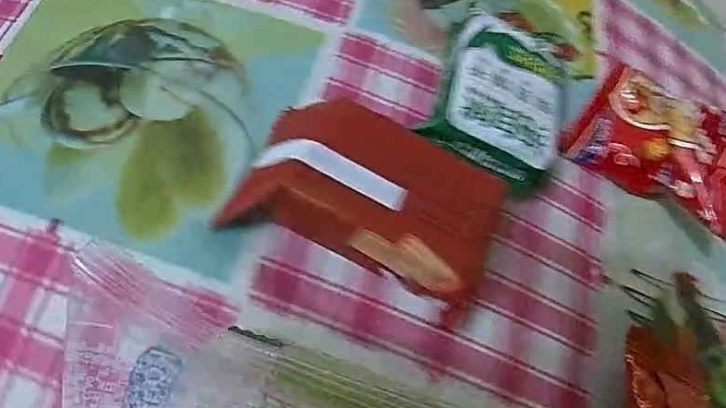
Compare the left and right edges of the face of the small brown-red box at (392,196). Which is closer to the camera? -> Left
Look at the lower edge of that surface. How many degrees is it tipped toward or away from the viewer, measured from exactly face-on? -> Toward by 30°
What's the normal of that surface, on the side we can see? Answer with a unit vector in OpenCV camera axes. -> [0.29, -0.46, -0.84]
